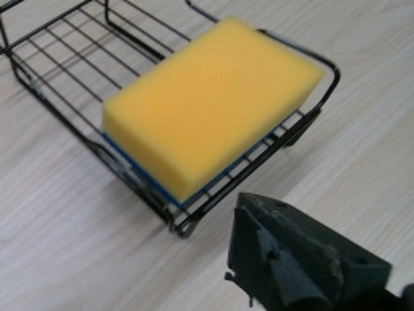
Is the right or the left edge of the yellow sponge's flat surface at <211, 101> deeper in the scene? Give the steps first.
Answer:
Normal (right, down, forward): (0.23, -0.52, -0.82)
Result: right
